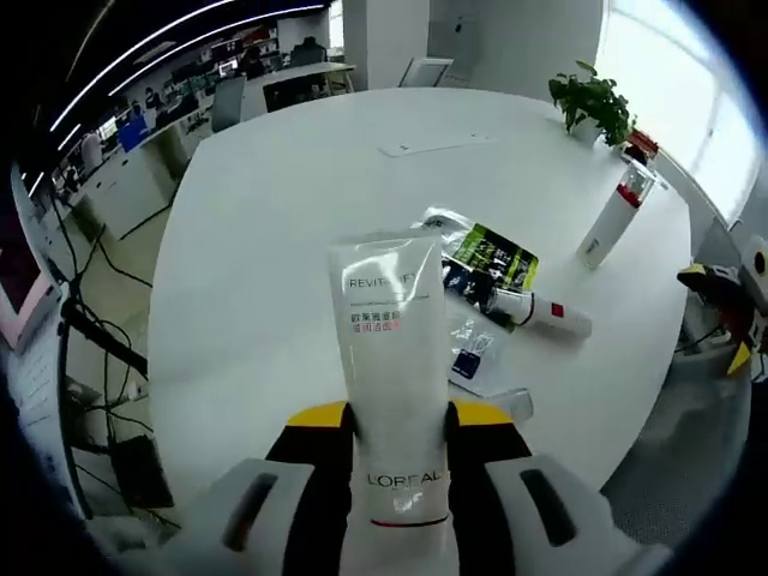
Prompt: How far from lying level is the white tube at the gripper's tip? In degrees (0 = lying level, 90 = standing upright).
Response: 32°.

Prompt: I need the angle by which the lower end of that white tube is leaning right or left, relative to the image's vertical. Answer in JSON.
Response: {"direction": "right", "degrees": 5}

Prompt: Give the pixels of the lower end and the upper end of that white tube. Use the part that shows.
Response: (408, 525) and (381, 232)

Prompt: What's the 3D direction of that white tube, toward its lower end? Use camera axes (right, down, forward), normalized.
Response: (0.09, 1.00, -0.03)

